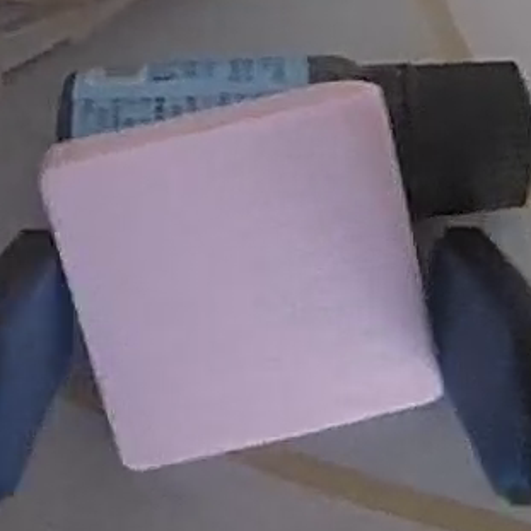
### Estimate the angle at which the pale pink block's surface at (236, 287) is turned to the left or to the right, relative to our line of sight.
Right by 3°.

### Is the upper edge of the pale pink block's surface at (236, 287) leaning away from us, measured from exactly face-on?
No.

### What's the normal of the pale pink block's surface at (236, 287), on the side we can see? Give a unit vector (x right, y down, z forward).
[0.07, 0.17, -0.98]

